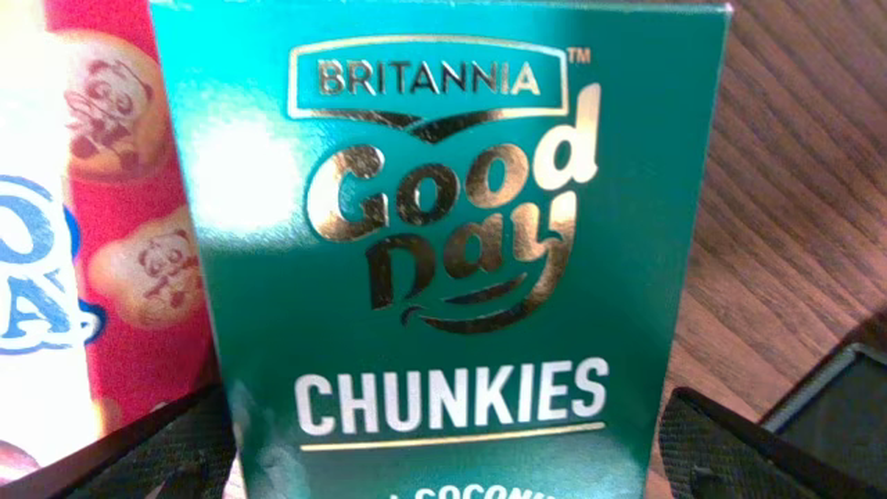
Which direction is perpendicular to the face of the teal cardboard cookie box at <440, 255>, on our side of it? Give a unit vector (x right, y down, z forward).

[0.09, 0.30, -0.95]

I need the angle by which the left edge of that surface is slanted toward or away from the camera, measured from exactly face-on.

5° toward

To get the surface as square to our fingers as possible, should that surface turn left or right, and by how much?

Turn it 6° left

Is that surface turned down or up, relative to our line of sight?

Down

